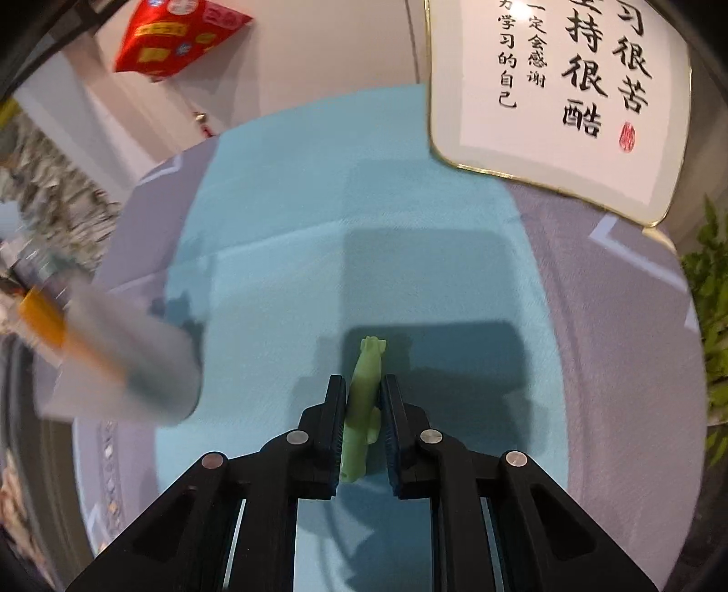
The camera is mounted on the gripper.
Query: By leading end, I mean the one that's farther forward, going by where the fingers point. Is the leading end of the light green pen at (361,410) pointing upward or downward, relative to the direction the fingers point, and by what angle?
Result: 56 deg upward
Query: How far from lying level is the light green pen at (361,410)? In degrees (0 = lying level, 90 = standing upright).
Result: 1 deg
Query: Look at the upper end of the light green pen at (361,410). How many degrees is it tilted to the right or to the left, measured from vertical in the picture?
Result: 8 deg to the right
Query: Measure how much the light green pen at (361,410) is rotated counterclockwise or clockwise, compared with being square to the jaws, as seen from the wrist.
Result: 9 deg clockwise
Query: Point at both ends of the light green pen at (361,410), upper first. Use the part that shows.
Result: (371,336) and (351,483)
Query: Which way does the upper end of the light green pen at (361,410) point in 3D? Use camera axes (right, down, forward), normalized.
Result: (0.13, -0.92, 0.38)
